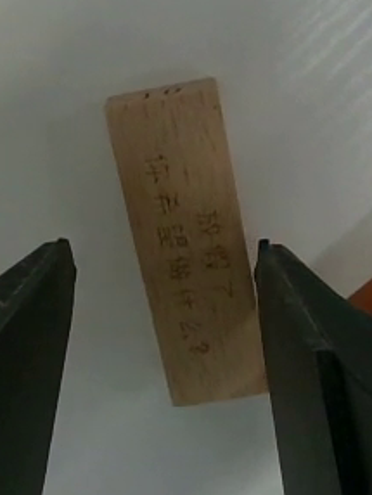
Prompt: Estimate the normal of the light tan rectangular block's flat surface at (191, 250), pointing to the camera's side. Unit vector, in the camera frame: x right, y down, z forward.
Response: [0.00, 0.35, -0.94]

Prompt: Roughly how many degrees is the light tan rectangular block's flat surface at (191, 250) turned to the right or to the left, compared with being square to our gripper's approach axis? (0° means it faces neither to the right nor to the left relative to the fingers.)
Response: 0 degrees

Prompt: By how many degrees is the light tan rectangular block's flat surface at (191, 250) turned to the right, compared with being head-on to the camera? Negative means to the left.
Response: 0

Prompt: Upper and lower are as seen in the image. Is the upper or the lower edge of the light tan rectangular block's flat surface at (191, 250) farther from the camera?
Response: The lower edge

